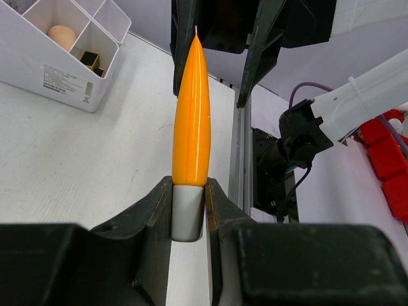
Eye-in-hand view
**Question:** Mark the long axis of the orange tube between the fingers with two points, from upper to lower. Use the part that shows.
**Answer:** (198,26) and (186,242)

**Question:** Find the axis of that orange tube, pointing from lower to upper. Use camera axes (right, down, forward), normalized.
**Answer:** [0.04, -0.97, 0.23]

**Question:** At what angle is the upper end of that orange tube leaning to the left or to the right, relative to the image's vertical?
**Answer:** 3 degrees right.

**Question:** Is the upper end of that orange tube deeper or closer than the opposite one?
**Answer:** Deeper.

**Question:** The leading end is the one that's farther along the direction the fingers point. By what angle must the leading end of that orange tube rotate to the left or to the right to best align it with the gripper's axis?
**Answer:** Turn it 3 degrees left.

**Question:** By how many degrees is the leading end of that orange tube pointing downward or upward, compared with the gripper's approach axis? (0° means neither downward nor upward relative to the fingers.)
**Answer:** 27 degrees up.

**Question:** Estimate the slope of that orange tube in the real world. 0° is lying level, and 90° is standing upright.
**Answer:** 24 degrees.

